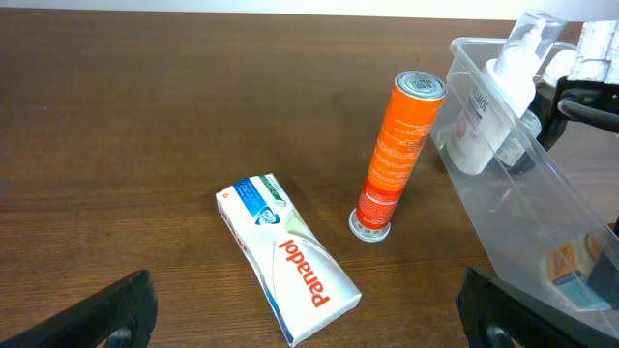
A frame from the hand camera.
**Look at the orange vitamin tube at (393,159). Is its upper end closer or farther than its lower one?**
Closer

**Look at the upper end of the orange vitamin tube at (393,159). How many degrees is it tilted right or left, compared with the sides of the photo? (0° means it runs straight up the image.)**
21° right

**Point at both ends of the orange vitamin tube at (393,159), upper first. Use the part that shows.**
(426,73) and (362,239)

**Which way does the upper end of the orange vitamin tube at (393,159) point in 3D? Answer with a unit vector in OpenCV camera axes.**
[0.07, -0.66, -0.75]

